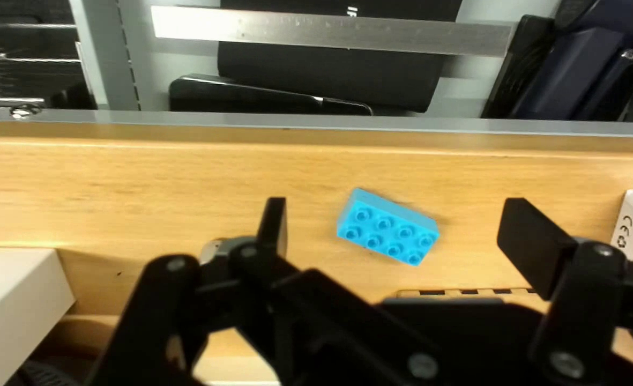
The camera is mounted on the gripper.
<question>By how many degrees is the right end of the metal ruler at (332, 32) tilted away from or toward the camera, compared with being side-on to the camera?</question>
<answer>5° toward</answer>
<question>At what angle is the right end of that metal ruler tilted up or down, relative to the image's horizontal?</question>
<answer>4° down</answer>
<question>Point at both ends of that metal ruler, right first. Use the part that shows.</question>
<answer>(511, 44) and (151, 21)</answer>
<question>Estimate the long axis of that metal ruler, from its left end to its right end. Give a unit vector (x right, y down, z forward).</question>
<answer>(0.99, 0.09, -0.08)</answer>
